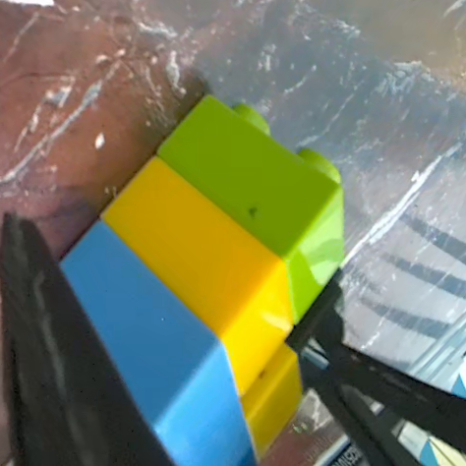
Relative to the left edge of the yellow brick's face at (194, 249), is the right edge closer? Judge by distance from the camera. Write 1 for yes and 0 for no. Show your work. Normal (right, down, forward): (0.22, -0.15, -0.96)
Result: 0
